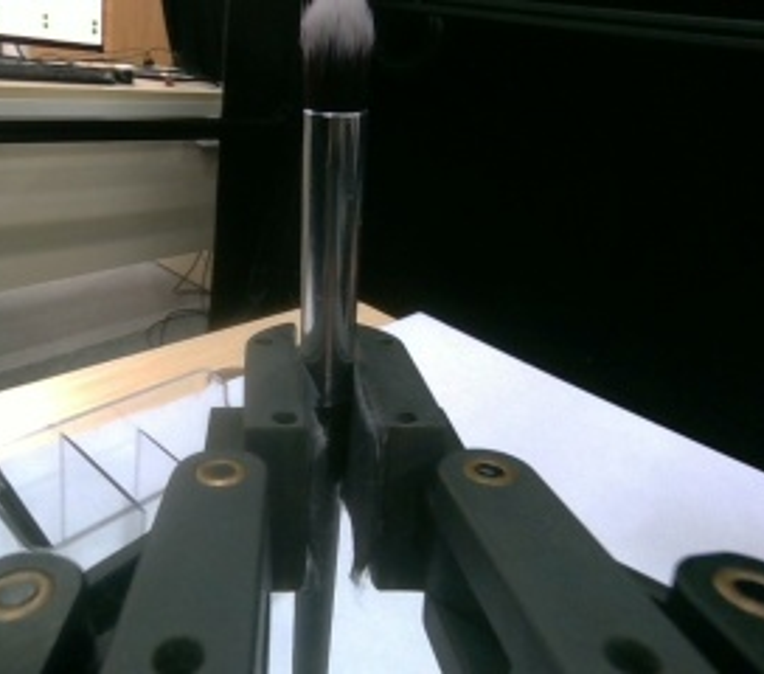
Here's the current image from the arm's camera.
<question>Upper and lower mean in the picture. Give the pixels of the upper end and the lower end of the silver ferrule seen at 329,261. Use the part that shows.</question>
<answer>335,110 and 324,405</answer>
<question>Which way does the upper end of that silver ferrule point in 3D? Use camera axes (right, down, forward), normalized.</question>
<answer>[0.06, -0.95, -0.31]</answer>
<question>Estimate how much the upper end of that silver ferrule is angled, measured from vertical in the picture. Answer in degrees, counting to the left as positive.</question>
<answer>-2</answer>
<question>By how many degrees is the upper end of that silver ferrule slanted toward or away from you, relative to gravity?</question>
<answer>10 deg away</answer>
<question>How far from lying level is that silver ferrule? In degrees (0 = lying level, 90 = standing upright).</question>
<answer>75 deg</answer>
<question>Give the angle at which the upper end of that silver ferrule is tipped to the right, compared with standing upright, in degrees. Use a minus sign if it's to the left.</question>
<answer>-11</answer>
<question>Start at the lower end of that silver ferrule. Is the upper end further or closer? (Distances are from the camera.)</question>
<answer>closer</answer>
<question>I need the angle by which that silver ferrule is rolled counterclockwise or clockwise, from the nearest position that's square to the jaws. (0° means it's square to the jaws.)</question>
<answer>0 deg</answer>
